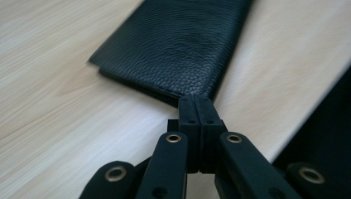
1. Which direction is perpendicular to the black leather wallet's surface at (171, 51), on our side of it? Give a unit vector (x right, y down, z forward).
x=-0.07, y=-0.50, z=-0.87
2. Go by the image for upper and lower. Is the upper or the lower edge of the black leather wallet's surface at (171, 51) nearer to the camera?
The lower edge.
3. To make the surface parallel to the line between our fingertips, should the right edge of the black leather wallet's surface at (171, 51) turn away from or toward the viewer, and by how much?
Turn it 4 deg away from the viewer.
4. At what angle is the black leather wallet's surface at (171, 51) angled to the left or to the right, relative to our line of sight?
7 deg to the left.
